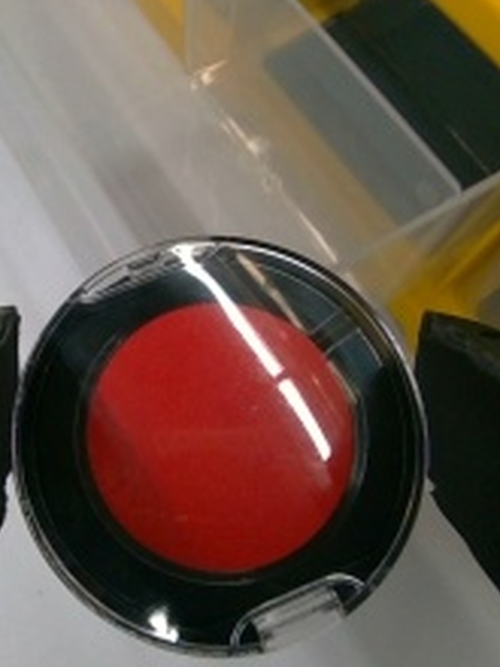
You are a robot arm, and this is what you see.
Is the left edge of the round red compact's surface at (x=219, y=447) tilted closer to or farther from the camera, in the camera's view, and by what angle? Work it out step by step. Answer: Normal (right, down, forward): x=0.13, y=-0.23, z=-0.96
Result: Closer to the camera by 5 degrees
